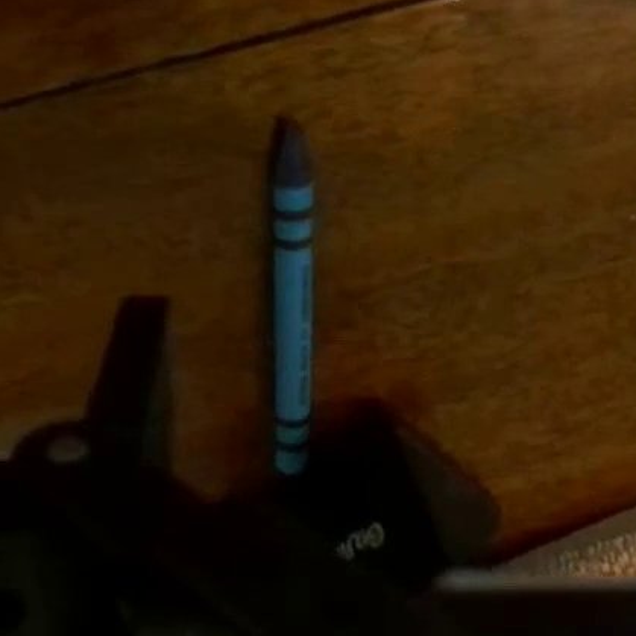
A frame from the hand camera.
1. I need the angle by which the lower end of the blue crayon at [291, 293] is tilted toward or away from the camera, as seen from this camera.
31 degrees away.
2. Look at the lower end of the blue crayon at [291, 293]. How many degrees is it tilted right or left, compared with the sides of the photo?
0 degrees.
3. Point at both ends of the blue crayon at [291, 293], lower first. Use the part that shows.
[293, 475] and [289, 117]
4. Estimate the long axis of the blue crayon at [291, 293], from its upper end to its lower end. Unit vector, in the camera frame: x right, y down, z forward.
x=0.00, y=0.86, z=0.52
